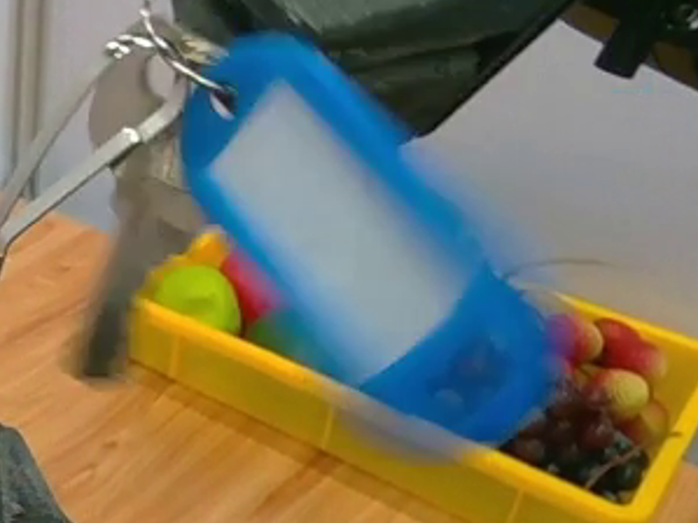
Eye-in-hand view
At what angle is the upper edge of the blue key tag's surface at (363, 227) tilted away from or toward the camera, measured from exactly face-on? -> 7 deg toward
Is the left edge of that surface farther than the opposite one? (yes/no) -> yes
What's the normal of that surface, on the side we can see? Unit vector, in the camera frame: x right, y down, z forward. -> [-0.41, 0.13, -0.90]
